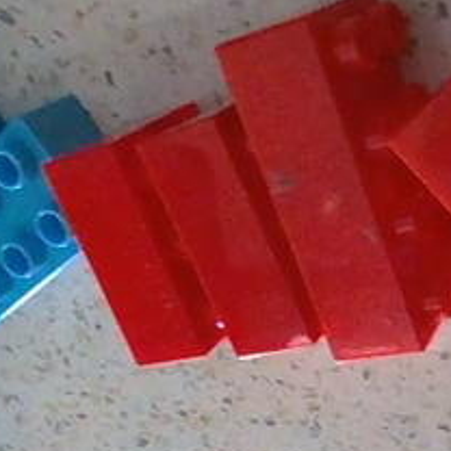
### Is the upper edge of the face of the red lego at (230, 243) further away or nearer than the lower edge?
nearer

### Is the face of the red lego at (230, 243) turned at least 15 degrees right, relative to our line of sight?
no

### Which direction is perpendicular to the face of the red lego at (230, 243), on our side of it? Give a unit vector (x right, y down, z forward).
(-0.45, 0.37, -0.81)

